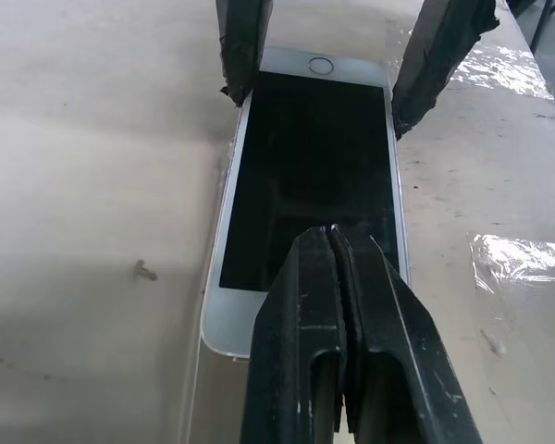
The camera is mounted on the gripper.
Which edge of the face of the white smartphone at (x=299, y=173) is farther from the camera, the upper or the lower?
Upper.
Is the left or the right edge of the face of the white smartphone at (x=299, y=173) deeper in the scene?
Right.
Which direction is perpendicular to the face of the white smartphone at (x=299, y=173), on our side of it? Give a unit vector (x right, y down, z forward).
(0.08, -0.44, -0.90)
